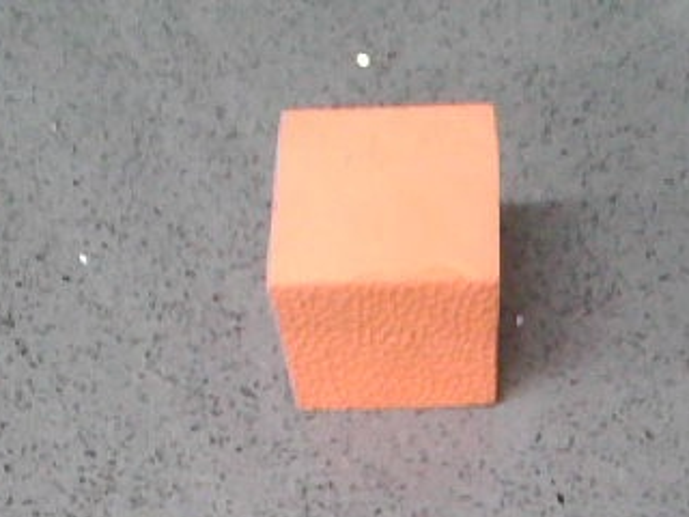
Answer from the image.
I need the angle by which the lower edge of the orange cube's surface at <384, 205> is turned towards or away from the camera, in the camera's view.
43 degrees towards the camera
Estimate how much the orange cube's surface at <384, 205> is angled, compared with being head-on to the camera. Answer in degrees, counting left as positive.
5
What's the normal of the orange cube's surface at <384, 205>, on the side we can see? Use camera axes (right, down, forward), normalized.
x=-0.09, y=-0.65, z=-0.75
